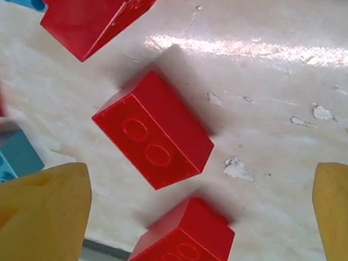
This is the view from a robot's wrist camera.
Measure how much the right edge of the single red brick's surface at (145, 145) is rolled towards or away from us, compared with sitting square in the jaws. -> towards by 19°
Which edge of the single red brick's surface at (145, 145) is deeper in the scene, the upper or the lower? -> lower
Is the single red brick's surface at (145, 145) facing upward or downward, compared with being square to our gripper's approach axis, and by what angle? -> down by 1°
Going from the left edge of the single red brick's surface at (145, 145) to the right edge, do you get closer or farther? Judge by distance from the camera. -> closer
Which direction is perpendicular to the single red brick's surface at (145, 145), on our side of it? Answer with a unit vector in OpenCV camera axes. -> [-0.38, 0.61, -0.70]
